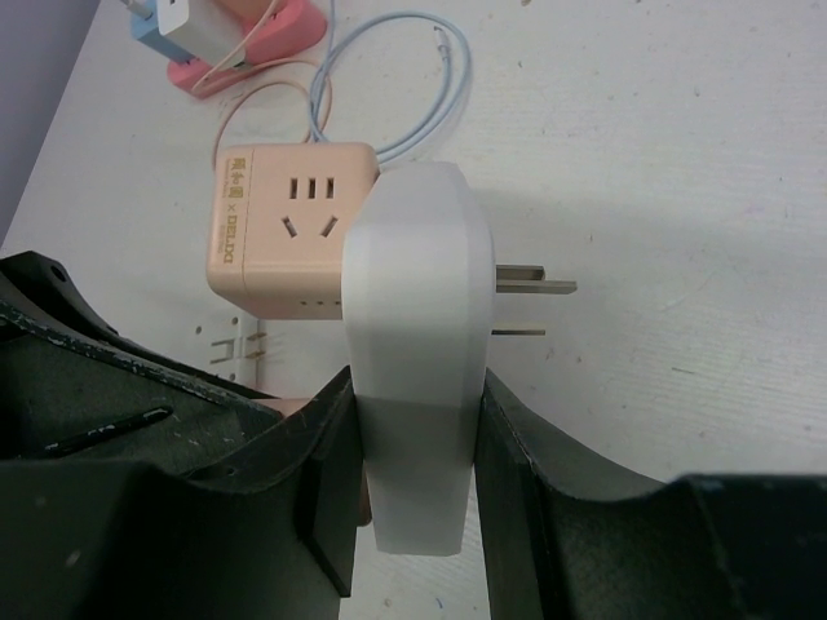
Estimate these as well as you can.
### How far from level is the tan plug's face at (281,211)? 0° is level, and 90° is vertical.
23°.

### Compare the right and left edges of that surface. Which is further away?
The left edge.

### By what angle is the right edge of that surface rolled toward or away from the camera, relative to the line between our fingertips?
Toward the camera by 3°.

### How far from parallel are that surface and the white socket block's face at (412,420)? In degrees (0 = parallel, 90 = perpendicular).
50°.

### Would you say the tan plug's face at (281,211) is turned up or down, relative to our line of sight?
Up.

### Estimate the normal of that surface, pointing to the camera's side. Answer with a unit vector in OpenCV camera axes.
x=-0.08, y=-0.23, z=-0.97

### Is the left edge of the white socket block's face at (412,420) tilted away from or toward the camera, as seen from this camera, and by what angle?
Toward the camera by 1°.

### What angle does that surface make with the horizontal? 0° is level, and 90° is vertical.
58°.

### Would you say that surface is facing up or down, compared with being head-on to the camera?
Down.

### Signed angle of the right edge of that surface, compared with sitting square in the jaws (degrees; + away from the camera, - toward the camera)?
1

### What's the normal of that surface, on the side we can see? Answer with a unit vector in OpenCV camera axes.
x=0.01, y=0.60, z=-0.80

